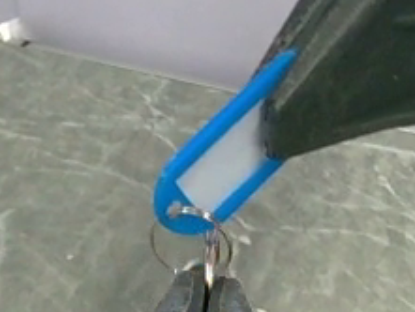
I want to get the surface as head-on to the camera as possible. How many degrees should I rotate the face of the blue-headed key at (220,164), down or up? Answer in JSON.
{"turn": "up", "degrees": 18}
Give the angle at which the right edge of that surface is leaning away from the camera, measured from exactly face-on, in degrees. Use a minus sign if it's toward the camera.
27
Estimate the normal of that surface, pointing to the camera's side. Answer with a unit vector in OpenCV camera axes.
[0.42, 0.27, -0.87]
